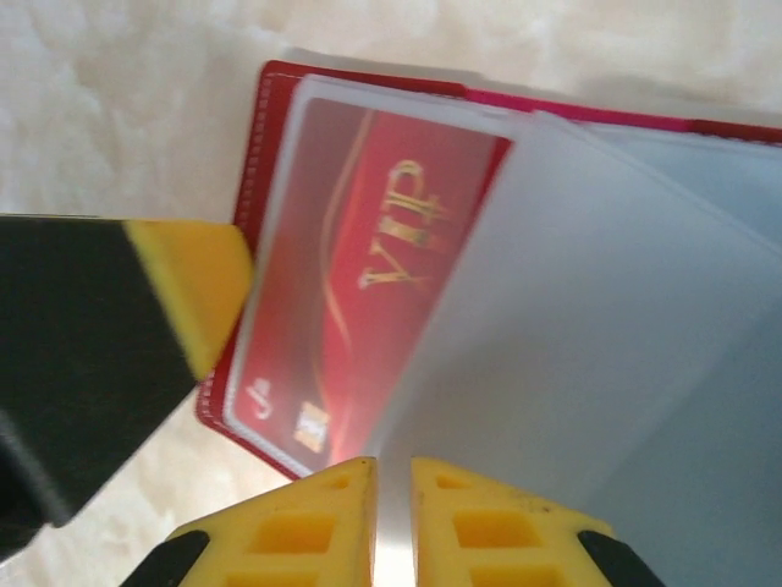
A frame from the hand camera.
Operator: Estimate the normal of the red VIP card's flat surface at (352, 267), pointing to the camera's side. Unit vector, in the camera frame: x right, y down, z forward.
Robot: (-0.52, 0.00, -0.86)
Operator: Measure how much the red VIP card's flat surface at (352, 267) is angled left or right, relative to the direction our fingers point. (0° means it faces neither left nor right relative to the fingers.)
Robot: Left by 34 degrees.
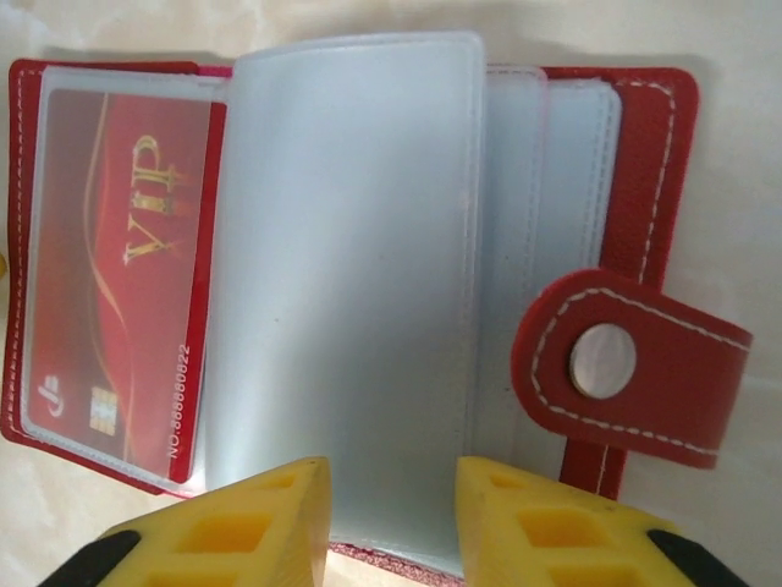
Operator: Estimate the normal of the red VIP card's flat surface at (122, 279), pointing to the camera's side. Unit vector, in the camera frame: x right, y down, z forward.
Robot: (-0.36, 0.05, -0.93)
